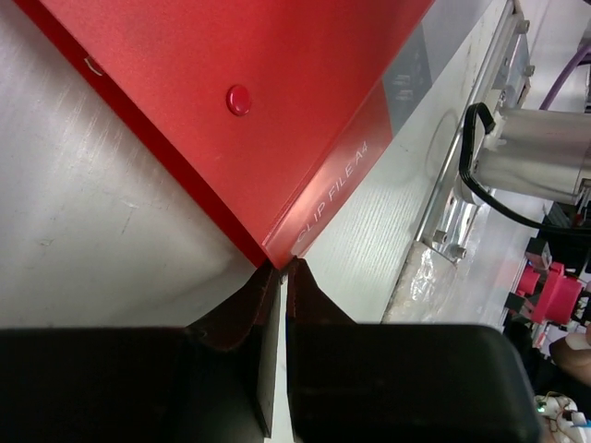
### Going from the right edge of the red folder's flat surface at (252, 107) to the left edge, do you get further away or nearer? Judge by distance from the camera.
Nearer

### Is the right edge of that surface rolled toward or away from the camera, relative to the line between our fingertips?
Away from the camera

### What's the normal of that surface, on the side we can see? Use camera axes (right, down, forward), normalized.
x=0.70, y=0.24, z=-0.67

